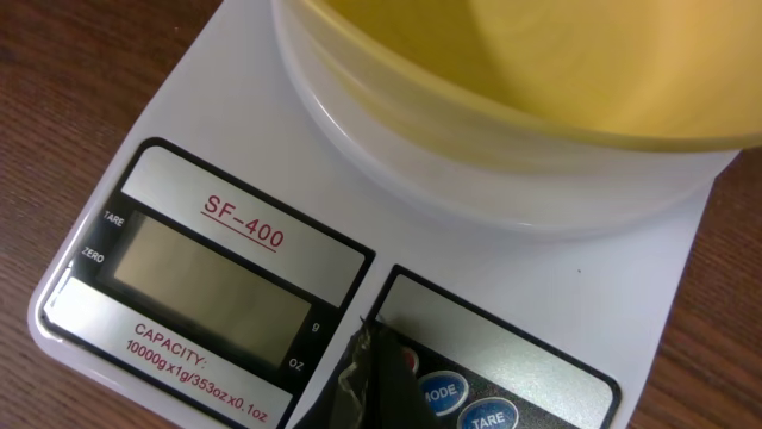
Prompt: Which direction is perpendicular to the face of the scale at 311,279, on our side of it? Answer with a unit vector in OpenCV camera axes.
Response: [0.03, -0.10, -0.99]

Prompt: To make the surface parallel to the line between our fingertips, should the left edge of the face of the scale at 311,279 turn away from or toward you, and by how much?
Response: turn it 2° away from me

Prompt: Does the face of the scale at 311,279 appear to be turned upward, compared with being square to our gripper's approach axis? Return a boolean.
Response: true

